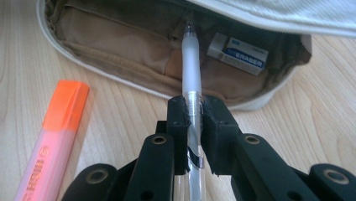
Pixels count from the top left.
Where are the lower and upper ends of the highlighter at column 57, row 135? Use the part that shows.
column 38, row 200 and column 72, row 79
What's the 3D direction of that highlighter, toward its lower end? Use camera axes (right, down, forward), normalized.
(-0.12, 0.96, -0.24)
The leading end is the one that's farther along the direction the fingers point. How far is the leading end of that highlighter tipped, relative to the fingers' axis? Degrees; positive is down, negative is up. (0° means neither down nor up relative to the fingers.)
-58
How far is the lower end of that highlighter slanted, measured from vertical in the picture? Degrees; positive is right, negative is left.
-16
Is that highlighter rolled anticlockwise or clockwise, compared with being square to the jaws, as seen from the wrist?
Clockwise
